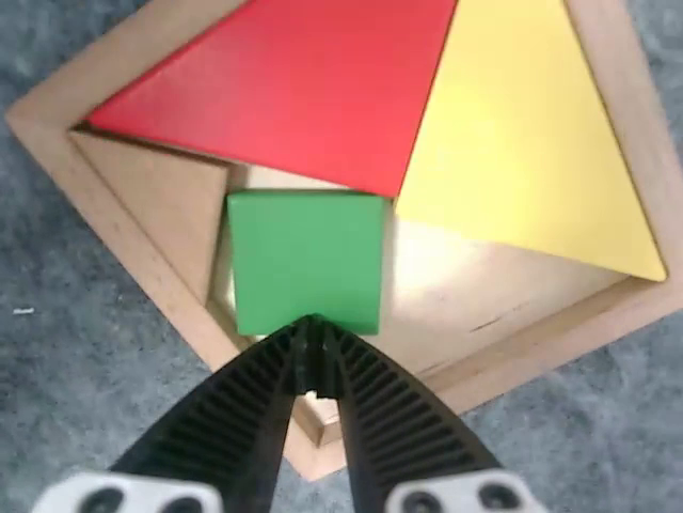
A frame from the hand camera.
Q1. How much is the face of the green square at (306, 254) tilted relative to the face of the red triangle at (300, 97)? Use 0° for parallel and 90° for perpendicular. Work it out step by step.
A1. Normal (right, down, forward): x=-0.01, y=0.34, z=-0.94
Other normal: x=0.00, y=0.33, z=-0.94
Result: 1°

